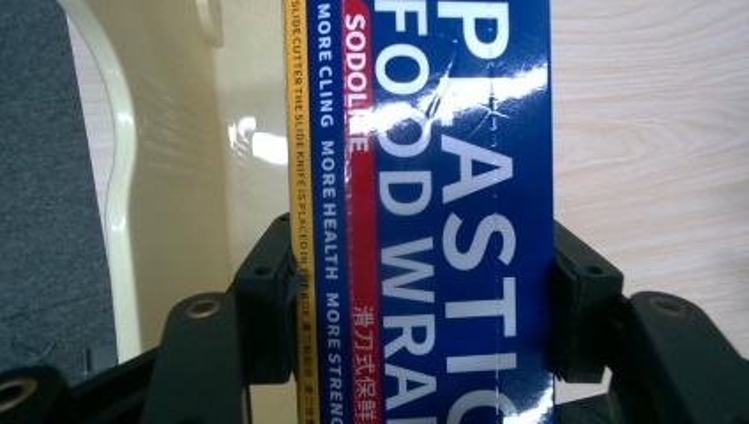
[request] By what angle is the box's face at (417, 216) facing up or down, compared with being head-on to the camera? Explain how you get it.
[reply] Normal (right, down, forward): x=0.04, y=0.03, z=-1.00
Result: down by 2°
